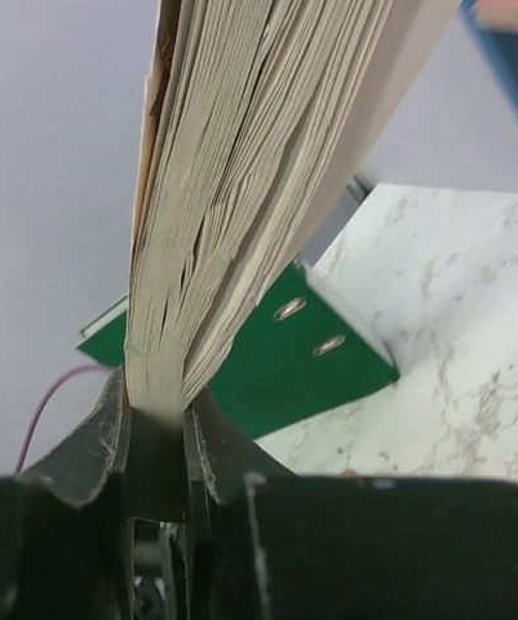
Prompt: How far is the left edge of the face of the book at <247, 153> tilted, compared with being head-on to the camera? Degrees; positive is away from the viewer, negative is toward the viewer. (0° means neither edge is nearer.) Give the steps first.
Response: Normal (right, down, forward): (0.13, 0.41, -0.90)
Result: -7

